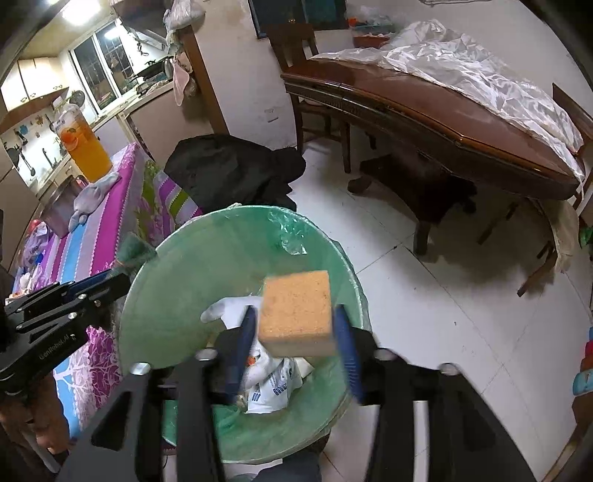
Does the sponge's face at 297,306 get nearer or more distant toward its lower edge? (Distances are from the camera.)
Nearer.
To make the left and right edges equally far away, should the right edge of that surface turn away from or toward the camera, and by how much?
Turn it away from the camera by 7 deg.
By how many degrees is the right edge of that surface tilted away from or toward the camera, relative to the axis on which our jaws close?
Toward by 7 deg.
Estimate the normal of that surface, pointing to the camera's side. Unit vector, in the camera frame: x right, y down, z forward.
(-0.12, -0.70, -0.71)
